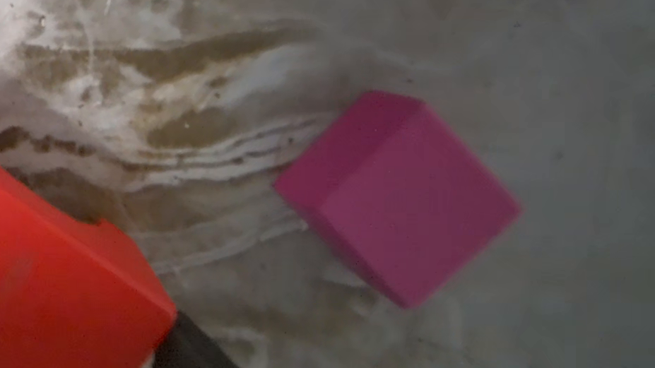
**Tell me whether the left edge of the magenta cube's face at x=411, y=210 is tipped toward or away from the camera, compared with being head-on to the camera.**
toward the camera

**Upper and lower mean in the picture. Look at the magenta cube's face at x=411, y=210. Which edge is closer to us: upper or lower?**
the upper edge

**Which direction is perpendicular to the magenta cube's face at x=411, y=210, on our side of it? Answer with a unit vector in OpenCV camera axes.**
(0.52, 0.27, -0.81)

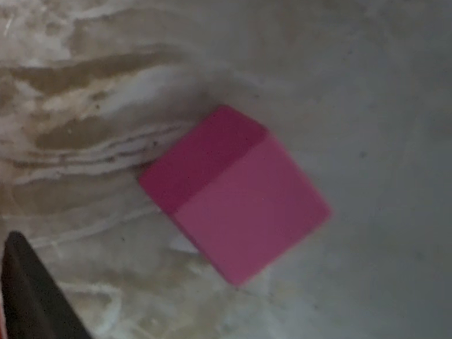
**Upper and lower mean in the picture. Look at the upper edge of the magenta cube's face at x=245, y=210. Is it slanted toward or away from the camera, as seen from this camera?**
toward the camera

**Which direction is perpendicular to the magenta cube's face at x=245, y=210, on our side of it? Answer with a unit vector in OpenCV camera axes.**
(0.55, 0.47, -0.69)

